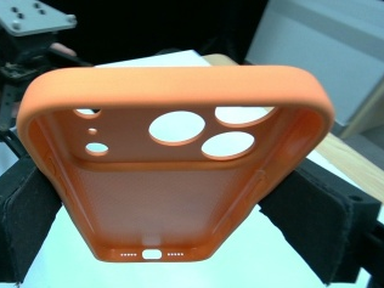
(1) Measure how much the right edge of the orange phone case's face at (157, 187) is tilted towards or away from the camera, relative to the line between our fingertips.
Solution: 0 deg
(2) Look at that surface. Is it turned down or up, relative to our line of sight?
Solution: down
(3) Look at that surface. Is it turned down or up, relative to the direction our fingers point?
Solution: down
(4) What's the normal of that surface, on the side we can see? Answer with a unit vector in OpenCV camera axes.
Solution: (0.13, 0.77, -0.62)
